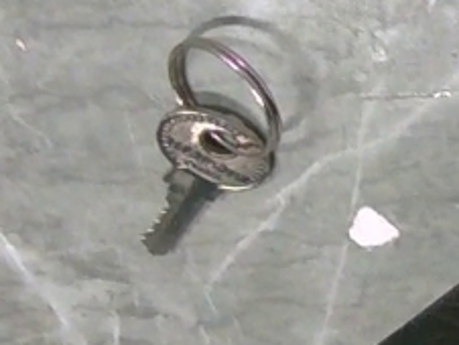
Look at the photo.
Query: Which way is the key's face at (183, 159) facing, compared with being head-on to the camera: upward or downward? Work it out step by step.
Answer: Normal (right, down, forward): x=-0.45, y=0.62, z=-0.65
Result: downward
